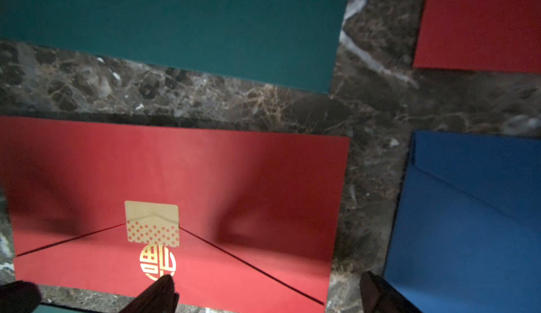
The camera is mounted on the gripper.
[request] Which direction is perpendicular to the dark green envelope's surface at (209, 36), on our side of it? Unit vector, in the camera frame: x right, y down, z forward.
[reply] x=-0.10, y=0.10, z=-0.99
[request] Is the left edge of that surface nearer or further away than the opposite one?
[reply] further away
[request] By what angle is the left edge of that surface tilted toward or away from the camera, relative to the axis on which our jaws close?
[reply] 6° away from the camera
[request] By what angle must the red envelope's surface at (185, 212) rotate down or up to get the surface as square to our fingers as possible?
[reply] turn it 15° down
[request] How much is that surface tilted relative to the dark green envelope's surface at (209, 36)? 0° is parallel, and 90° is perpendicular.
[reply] 1°
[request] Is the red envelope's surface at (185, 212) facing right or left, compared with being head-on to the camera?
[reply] left
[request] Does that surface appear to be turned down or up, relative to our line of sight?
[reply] down
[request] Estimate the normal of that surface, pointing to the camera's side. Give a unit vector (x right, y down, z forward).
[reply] x=-0.10, y=0.11, z=-0.99
